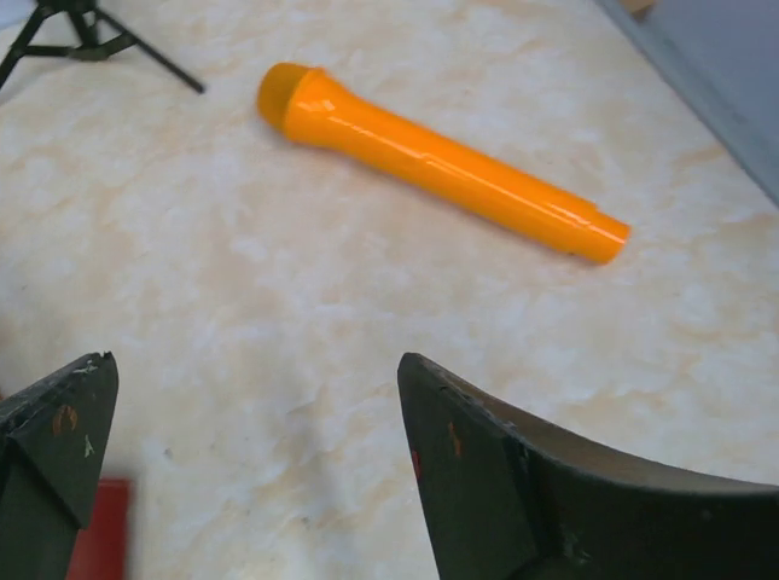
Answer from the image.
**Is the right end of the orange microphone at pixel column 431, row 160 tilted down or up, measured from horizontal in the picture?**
down

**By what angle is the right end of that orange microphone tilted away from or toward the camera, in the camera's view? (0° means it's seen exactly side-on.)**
toward by 5 degrees

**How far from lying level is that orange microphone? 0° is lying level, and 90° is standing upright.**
6 degrees

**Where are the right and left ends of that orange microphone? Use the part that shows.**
column 619, row 251 and column 262, row 80

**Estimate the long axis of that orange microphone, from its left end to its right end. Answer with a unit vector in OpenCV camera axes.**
(0.87, 0.49, -0.04)

